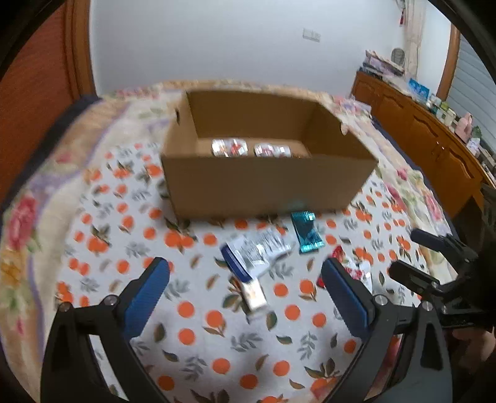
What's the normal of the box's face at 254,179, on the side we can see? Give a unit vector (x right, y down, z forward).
[0.16, 0.79, -0.59]
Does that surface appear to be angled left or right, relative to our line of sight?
right
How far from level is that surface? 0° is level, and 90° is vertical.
87 degrees
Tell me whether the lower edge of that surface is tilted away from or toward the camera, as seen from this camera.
away from the camera
